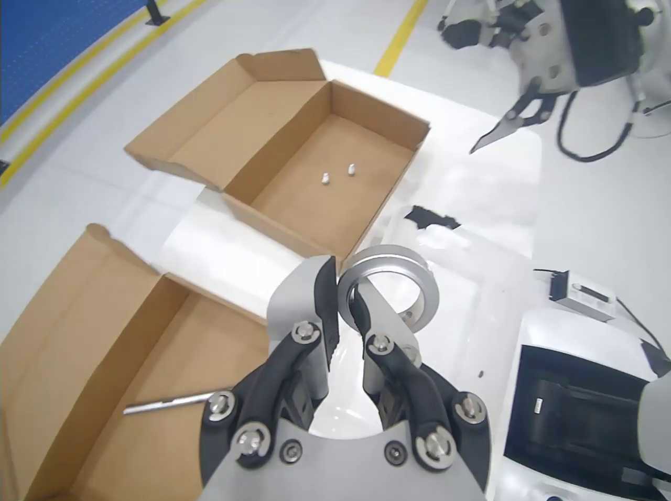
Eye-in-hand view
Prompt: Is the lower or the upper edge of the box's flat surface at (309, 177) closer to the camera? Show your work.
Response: Normal (right, down, forward): (0.08, -0.42, -0.91)
Result: The lower edge.

